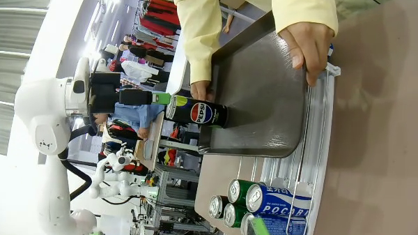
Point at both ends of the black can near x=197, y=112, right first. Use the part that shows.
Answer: x=227, y=117 and x=166, y=106
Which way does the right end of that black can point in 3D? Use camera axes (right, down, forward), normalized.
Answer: x=0.87, y=0.16, z=0.46
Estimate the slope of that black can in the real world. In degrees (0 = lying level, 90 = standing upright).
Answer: 82°.
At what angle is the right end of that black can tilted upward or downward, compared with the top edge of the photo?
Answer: Downward by 11°.
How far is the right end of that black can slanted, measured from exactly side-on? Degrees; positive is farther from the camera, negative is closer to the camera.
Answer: 25
